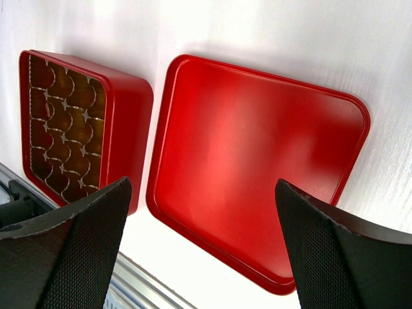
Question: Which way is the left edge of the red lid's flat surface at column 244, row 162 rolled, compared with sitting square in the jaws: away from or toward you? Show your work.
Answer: Normal (right, down, forward): [-0.55, 0.18, -0.82]
Line between the fingertips: [1.00, 0.01, 0.00]
Result: Away.

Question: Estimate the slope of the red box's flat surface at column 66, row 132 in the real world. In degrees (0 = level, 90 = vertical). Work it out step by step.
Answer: Normal (right, down, forward): [-0.53, 0.16, -0.84]
Up: [-0.55, 0.18, -0.82]
Result: 2 degrees.

